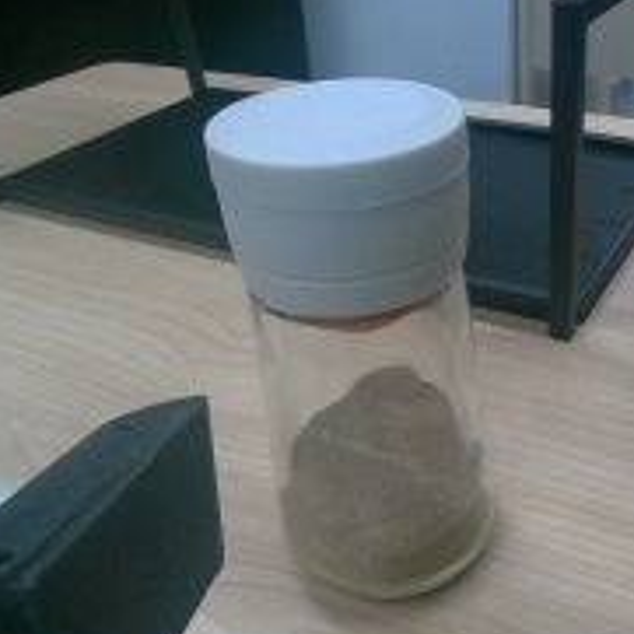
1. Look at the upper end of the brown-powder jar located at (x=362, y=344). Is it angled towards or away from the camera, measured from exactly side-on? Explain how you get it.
Ends: upper (x=327, y=81); lower (x=396, y=597)
Axis, lower to upper (right, down, forward): (-0.14, -0.84, -0.53)
Result: Towards the camera.
